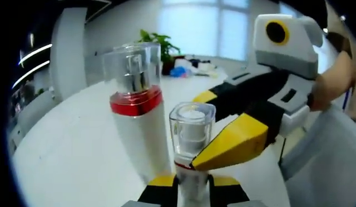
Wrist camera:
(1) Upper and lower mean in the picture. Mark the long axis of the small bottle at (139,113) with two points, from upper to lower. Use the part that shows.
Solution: (134,43) and (156,181)
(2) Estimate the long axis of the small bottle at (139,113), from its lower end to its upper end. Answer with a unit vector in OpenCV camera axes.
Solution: (-0.04, -0.96, -0.27)
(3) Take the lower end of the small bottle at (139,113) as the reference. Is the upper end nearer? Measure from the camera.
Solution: yes
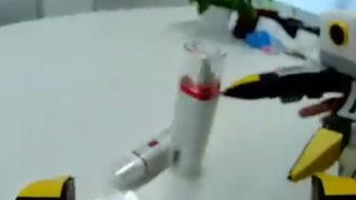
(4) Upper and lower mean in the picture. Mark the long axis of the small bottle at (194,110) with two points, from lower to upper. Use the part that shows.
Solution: (181,176) and (207,43)
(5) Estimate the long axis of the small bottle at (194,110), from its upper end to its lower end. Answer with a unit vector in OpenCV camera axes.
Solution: (-0.14, 0.89, 0.44)
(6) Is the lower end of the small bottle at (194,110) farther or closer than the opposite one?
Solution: farther
